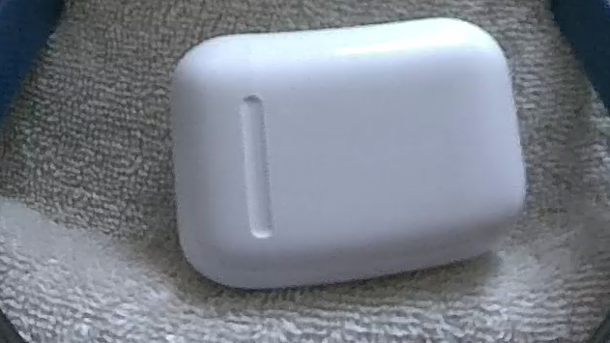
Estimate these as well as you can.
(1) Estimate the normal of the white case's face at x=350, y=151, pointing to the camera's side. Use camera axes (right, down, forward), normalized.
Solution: x=0.02, y=0.06, z=-1.00
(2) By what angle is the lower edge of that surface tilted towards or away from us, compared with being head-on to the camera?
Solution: 1° away
